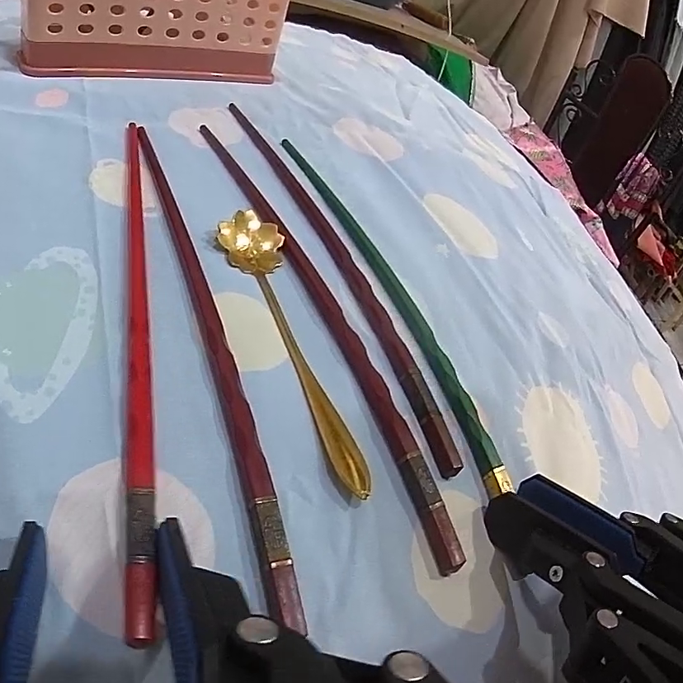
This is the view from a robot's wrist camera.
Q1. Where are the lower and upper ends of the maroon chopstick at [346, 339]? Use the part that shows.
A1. [454, 571] and [201, 126]

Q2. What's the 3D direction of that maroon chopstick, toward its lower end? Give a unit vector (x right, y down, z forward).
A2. x=0.45, y=0.77, z=-0.45

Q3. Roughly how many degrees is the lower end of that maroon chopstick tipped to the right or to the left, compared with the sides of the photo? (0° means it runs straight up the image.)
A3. 30 degrees to the right

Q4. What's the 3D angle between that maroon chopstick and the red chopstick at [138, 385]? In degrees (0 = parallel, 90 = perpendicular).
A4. 14 degrees

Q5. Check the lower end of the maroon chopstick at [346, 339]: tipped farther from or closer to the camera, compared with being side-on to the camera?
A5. closer to the camera

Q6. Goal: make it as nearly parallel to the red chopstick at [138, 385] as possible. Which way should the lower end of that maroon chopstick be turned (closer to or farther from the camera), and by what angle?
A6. turn it 8 degrees closer to the camera

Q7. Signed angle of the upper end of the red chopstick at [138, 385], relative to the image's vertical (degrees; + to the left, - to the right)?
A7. 1

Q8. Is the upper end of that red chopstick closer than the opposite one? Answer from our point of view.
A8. no

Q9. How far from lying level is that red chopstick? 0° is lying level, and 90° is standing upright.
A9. 0 degrees

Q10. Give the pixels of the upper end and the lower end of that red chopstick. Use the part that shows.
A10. [131, 123] and [138, 647]

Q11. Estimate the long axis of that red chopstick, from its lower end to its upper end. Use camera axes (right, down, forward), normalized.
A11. x=-0.24, y=-0.78, z=0.57

